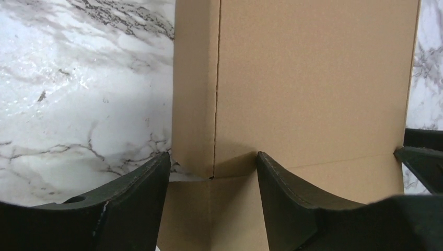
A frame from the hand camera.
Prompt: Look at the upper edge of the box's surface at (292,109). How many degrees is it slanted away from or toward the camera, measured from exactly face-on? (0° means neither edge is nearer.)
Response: 1° toward

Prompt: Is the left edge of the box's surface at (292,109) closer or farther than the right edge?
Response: closer

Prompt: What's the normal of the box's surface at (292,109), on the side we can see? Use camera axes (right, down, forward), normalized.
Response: (0.50, 0.06, -0.87)

